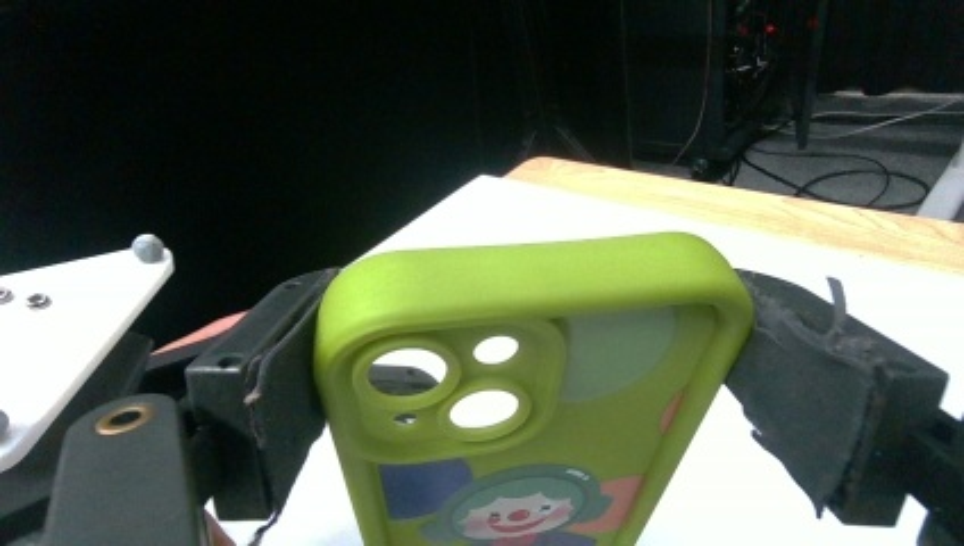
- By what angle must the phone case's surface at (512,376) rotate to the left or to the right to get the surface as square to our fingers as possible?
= turn it 9° left
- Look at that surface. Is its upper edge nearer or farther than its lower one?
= nearer
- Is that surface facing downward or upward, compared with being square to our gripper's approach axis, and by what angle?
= 18° down
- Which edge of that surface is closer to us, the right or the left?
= left
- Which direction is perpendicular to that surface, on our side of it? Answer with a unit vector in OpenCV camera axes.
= x=0.15, y=0.59, z=-0.80
